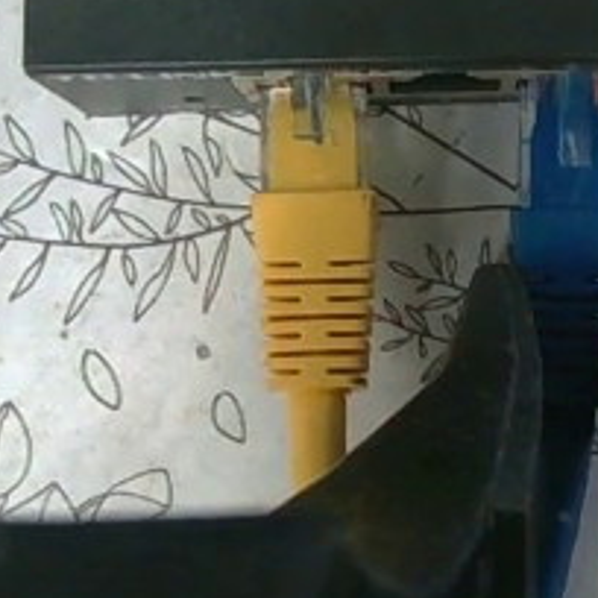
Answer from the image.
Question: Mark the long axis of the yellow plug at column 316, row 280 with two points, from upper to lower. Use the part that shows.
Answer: column 314, row 80 and column 318, row 486

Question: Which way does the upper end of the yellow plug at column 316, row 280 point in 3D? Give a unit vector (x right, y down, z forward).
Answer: x=-0.02, y=-1.00, z=-0.08

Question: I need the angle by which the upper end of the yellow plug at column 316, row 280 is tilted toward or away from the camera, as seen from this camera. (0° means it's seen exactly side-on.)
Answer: 4° toward.

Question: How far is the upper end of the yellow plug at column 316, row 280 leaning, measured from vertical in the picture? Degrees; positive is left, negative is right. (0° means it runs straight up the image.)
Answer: 0

